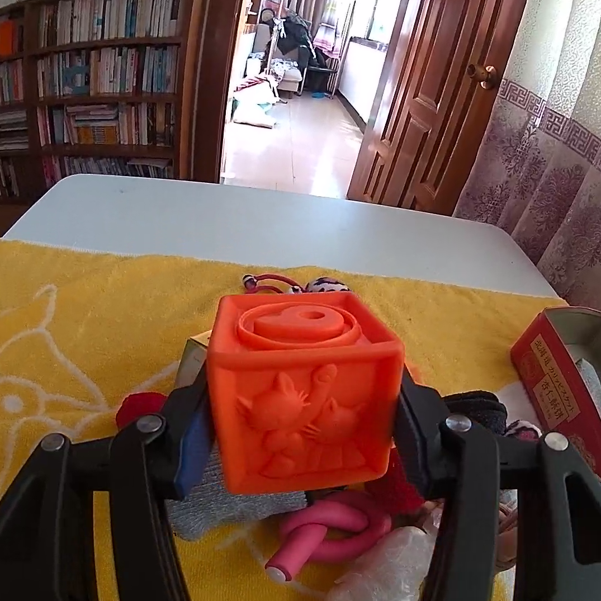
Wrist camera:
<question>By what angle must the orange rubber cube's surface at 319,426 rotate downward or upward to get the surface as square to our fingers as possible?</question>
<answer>Turn it downward by 4°</answer>
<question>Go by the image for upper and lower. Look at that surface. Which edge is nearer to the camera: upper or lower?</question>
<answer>The upper edge</answer>
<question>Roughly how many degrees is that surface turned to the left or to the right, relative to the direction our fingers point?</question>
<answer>To the right by 8°</answer>
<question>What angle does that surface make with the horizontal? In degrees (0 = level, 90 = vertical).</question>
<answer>63°</answer>
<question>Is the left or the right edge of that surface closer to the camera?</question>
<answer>The left edge</answer>
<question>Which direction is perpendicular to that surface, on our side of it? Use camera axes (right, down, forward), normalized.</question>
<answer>x=0.15, y=0.28, z=-0.95</answer>
